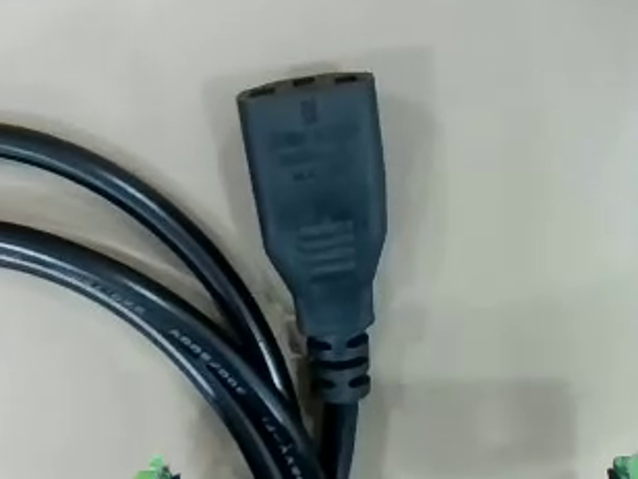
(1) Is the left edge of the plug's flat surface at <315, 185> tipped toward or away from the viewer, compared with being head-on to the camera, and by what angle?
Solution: Toward the viewer by 3 deg
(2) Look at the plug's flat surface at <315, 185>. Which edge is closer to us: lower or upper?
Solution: The upper edge
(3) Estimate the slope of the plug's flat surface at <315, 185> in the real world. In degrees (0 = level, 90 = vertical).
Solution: 6 deg
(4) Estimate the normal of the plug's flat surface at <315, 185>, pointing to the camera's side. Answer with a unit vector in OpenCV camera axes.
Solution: (0.06, 0.31, -0.95)
